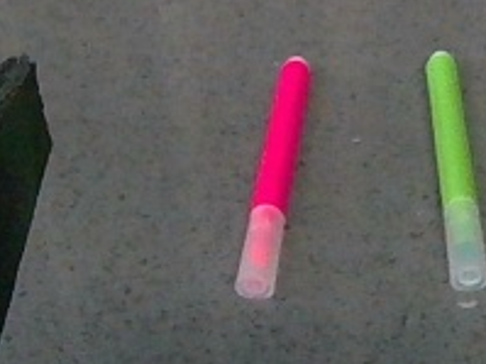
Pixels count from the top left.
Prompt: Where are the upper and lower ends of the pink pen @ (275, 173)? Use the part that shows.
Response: (298, 57) and (251, 298)

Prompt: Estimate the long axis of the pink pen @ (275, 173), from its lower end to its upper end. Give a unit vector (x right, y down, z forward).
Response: x=0.17, y=-0.74, z=0.66

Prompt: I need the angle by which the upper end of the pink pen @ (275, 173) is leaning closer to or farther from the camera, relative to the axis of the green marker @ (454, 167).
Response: 2 deg closer

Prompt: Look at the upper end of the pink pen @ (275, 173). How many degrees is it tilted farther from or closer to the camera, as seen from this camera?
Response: 42 deg farther

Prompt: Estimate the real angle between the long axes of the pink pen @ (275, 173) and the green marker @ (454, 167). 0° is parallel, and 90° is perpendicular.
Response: 5 deg

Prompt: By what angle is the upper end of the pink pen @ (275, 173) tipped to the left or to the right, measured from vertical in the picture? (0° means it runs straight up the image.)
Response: 11 deg right

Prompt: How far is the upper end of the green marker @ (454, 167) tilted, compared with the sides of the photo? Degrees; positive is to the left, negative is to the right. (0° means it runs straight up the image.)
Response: 8

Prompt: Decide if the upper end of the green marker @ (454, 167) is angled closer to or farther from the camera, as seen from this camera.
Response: farther

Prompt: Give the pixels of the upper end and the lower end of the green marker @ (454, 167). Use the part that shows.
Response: (439, 52) and (471, 290)

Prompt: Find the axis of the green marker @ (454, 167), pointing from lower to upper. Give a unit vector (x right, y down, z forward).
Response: x=0.08, y=-0.73, z=0.68

